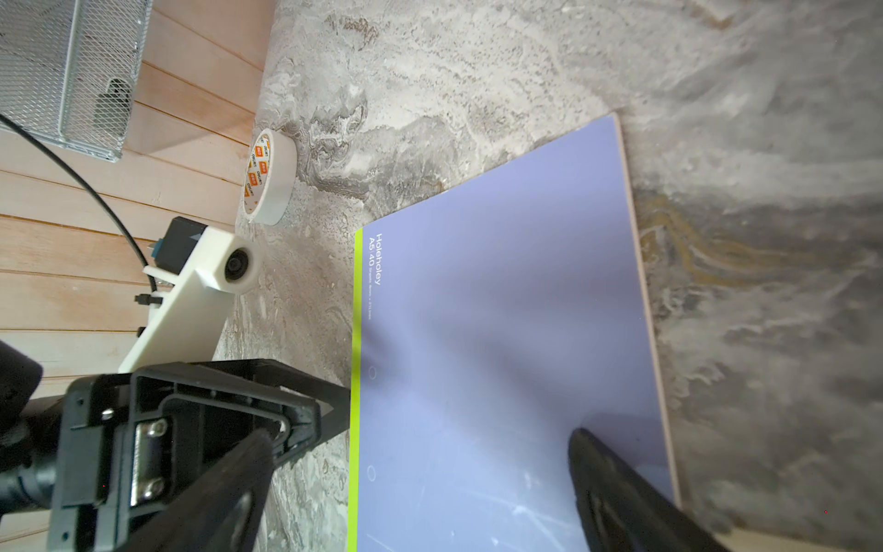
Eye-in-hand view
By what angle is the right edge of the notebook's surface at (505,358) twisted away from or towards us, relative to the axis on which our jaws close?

44° towards

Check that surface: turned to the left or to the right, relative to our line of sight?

Left

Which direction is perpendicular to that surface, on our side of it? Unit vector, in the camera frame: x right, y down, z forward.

(-0.66, -0.13, -0.74)

